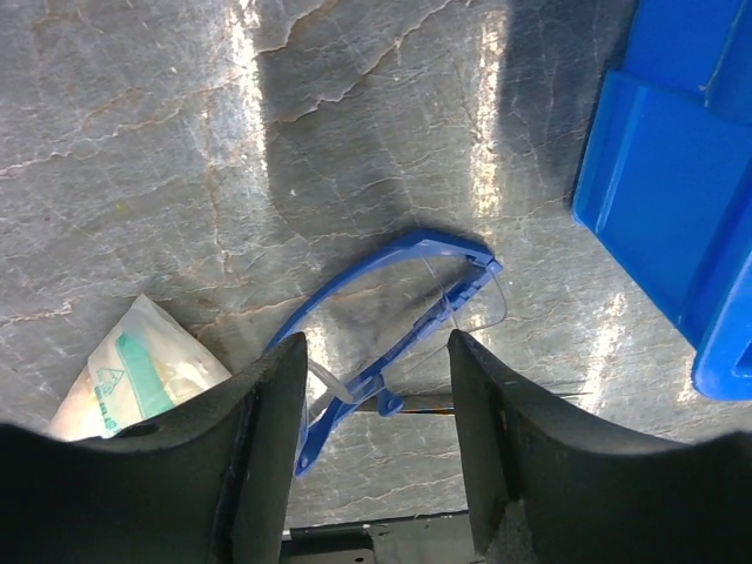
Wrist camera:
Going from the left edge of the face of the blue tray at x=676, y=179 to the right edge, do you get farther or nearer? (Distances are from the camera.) nearer
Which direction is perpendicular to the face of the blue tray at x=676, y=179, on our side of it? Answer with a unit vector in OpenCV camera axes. (-1.00, 0.03, -0.02)
